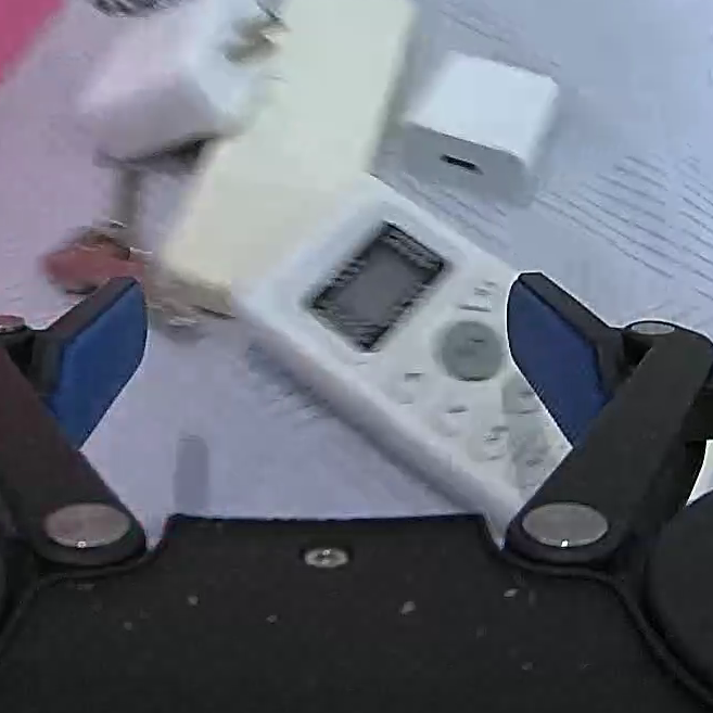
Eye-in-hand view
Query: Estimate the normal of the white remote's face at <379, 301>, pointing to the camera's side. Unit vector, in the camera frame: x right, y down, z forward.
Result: x=0.03, y=-0.40, z=-0.92
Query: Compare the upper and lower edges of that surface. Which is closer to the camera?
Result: the lower edge
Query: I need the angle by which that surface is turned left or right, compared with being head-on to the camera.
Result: 3 deg right
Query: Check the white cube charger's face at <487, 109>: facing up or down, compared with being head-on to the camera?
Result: up
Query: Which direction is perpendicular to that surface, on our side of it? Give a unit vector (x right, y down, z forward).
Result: x=-0.05, y=-0.52, z=-0.86
